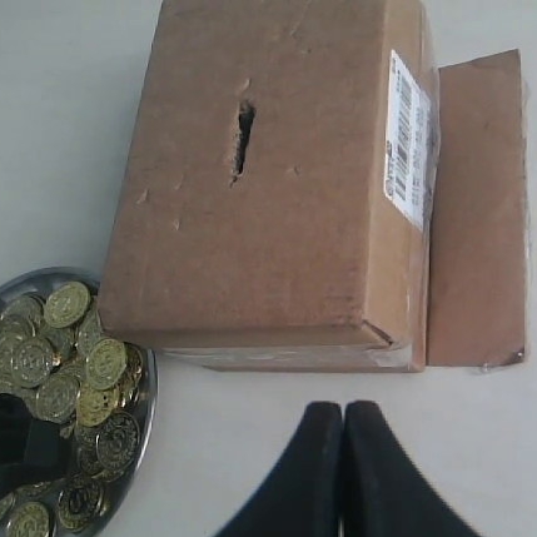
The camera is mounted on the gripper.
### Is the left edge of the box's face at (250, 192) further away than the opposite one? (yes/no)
Yes.

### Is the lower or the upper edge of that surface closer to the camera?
The lower edge.

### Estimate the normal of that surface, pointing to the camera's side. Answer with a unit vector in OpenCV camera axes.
(-0.45, -0.35, -0.82)

